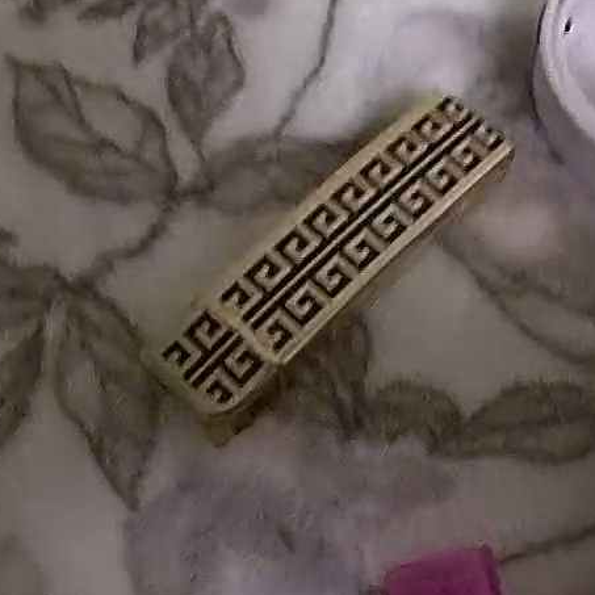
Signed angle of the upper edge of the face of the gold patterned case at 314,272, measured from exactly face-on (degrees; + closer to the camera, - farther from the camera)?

-23

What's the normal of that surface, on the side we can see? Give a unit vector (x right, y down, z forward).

[-0.01, -0.36, -0.93]

